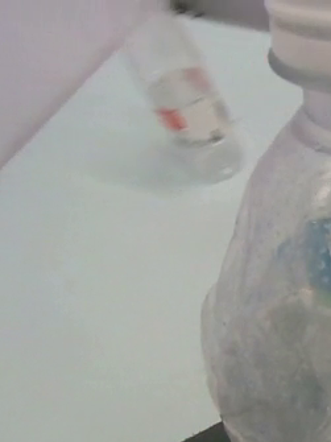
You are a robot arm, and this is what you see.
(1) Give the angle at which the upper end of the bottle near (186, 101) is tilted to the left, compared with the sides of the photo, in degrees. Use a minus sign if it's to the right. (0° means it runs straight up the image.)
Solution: 26
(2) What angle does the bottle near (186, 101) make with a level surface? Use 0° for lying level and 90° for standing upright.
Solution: 85 degrees
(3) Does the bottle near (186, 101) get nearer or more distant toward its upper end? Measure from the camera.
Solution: Nearer
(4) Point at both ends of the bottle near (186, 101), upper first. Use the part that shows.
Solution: (141, 10) and (223, 179)
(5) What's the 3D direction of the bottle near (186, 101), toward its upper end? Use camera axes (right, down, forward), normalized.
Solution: (-0.39, -0.66, -0.64)
